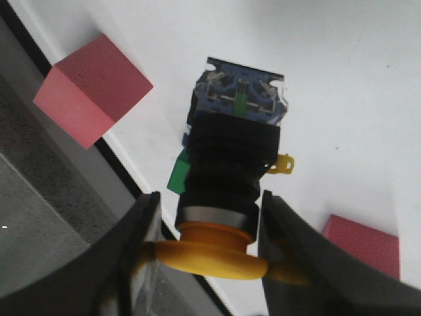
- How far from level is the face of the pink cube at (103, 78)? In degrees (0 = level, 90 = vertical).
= 89°
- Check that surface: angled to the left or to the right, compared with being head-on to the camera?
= right
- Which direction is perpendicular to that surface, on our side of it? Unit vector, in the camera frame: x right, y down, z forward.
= (0.67, -0.30, -0.68)
